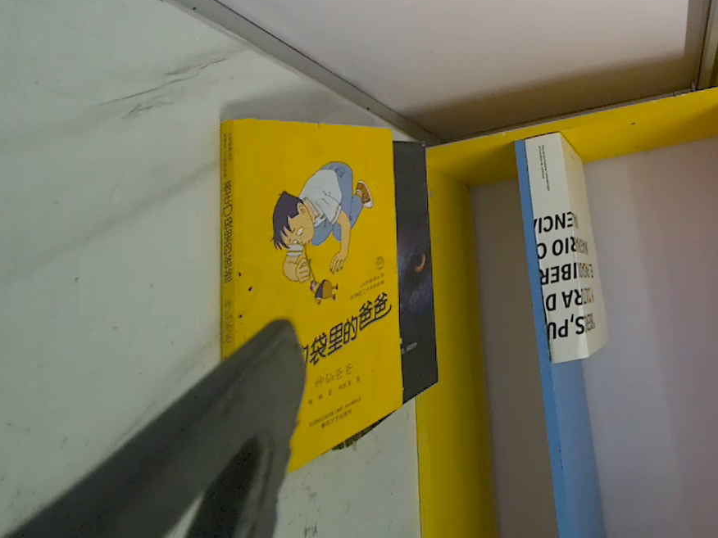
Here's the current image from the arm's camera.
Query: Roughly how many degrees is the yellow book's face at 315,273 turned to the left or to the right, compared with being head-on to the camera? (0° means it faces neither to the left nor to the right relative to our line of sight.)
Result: to the right by 42 degrees
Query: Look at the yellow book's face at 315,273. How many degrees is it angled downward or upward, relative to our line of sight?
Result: upward by 4 degrees
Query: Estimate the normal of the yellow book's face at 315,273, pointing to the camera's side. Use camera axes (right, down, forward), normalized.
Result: [0.71, -0.06, -0.71]
